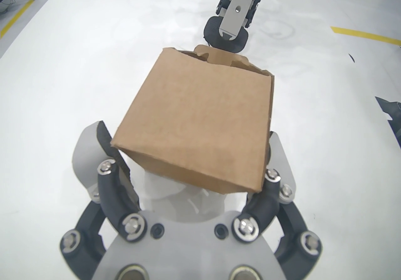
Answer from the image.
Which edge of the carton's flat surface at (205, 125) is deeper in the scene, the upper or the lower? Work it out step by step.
Normal (right, down, forward): (0.09, -0.39, -0.92)
Result: upper
